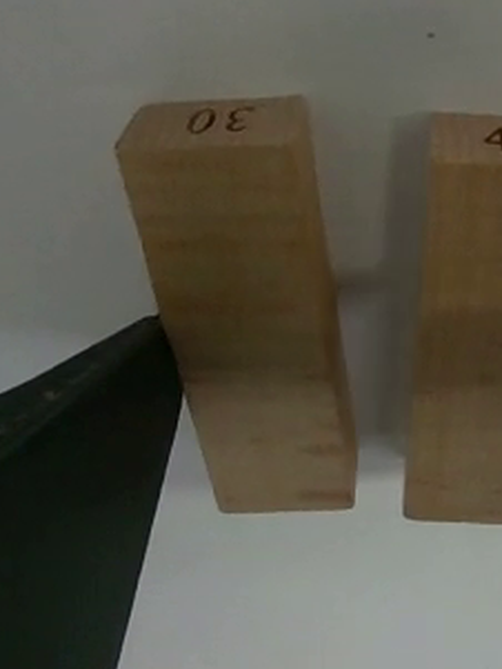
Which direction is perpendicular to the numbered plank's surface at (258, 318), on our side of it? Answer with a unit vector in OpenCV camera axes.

(-0.16, 0.68, -0.71)

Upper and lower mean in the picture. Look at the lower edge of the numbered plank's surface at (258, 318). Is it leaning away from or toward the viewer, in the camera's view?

Away from the viewer.

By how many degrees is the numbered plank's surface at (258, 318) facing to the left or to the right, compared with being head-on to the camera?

To the left by 12°.

